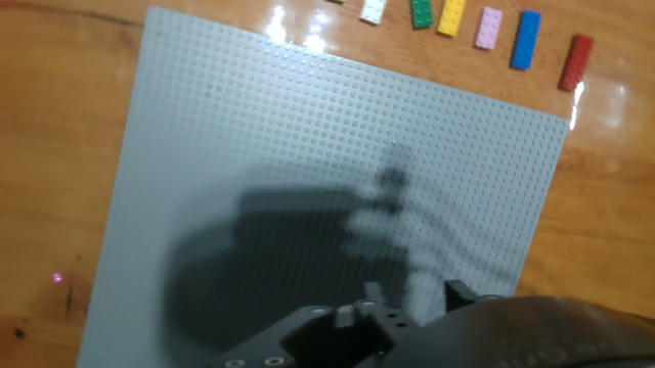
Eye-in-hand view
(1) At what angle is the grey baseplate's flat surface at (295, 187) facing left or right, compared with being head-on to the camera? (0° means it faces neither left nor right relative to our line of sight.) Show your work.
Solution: Normal (right, down, forward): x=0.10, y=0.15, z=-0.98
Result: 2 degrees right
